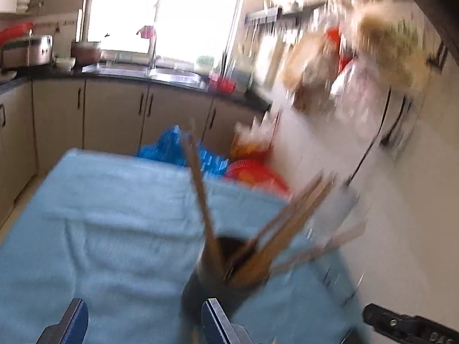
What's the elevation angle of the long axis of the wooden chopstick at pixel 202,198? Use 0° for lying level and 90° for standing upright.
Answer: 58°
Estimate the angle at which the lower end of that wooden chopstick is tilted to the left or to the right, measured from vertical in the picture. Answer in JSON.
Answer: {"direction": "right", "degrees": 13}
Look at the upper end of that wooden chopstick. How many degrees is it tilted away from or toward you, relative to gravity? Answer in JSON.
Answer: {"direction": "away", "degrees": 6}
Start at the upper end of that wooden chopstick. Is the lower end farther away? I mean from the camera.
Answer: yes
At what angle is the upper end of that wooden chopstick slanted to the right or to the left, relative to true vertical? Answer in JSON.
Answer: {"direction": "left", "degrees": 32}
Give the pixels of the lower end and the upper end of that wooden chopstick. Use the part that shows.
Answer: 218,276 and 182,121
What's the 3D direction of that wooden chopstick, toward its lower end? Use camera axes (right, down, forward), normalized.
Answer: [0.17, 0.94, 0.28]
